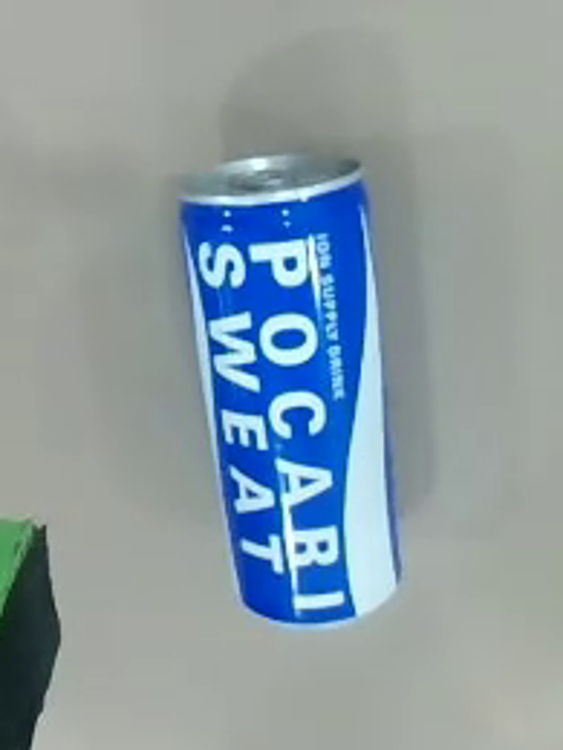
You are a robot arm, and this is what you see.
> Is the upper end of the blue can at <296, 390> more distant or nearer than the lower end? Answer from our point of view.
nearer
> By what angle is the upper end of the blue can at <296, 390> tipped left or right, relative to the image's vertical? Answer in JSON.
{"direction": "left", "degrees": 5}
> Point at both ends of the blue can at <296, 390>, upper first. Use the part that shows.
<273, 156> and <318, 624>
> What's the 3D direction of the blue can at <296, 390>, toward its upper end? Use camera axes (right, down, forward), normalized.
x=-0.09, y=-0.93, z=-0.37
